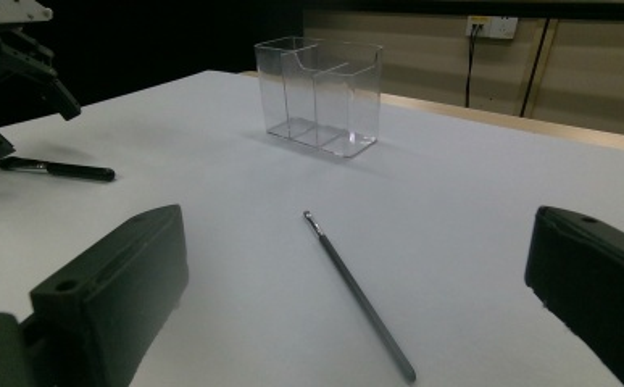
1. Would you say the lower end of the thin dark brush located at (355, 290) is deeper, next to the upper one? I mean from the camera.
No.
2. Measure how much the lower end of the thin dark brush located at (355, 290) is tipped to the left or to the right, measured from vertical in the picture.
Right by 32 degrees.
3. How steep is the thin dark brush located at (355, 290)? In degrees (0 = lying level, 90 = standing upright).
2 degrees.
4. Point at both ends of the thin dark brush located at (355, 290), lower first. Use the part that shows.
(413, 382) and (305, 211)
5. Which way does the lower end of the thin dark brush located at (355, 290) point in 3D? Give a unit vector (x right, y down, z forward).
x=0.36, y=0.51, z=-0.78
